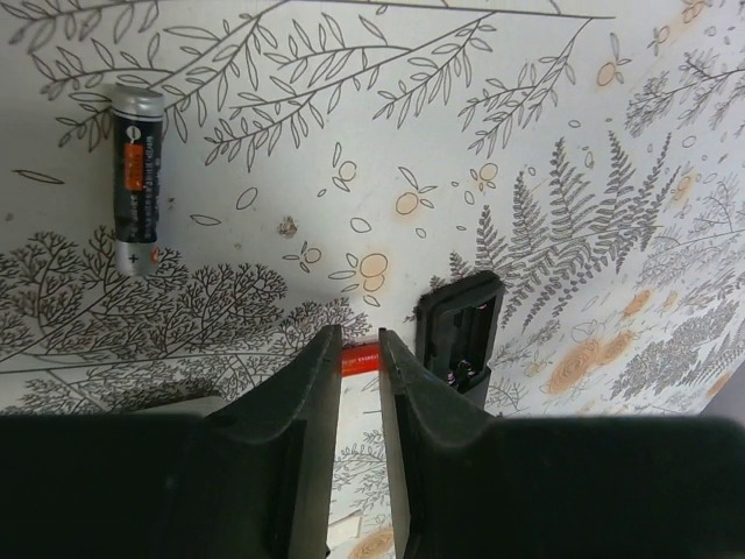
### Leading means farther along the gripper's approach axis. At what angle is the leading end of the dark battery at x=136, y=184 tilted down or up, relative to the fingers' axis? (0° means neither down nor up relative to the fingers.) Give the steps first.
Ends: upper x=136, y=87; lower x=137, y=275
Axis, lower to upper (right, down, forward): [0.24, -0.85, -0.47]
Fingers: [-0.01, -0.76, 0.65]
Result: up by 69°

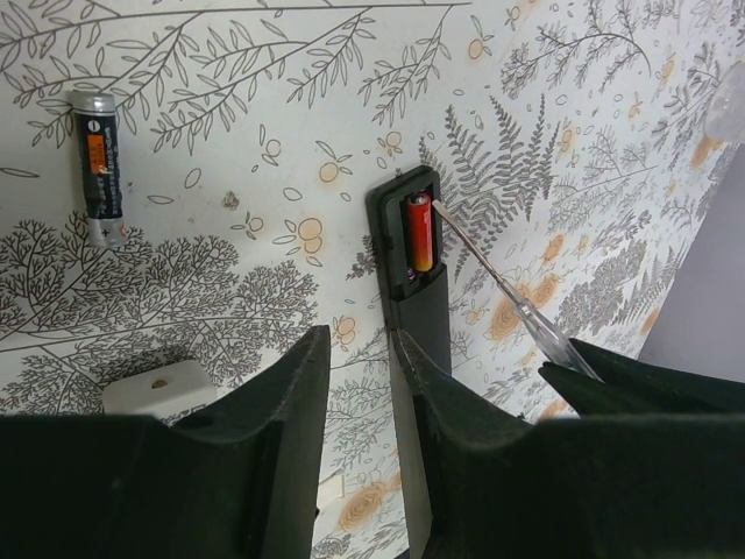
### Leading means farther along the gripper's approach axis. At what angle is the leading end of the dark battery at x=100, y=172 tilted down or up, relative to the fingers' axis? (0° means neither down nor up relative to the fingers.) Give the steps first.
Ends: upper x=92, y=92; lower x=108, y=247
Axis, lower to upper (right, down, forward): [0.15, -0.90, -0.42]
Fingers: [-0.01, -0.76, 0.65]
Result: up by 65°

